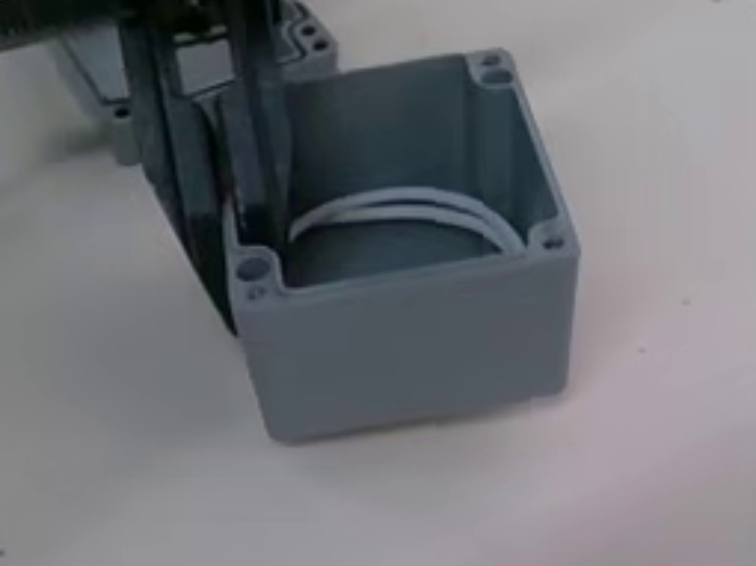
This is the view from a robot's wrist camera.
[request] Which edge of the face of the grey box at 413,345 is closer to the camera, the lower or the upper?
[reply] upper
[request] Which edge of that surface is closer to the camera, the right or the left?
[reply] left
